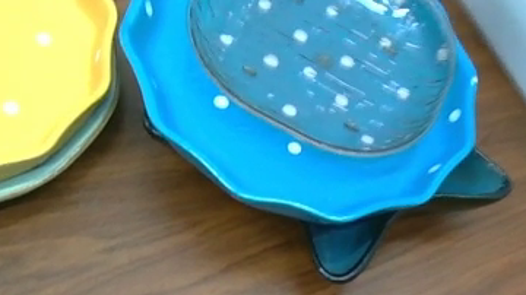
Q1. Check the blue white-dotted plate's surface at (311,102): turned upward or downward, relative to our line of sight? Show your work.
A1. Normal (right, down, forward): [0.16, -0.58, -0.80]
Result: Up

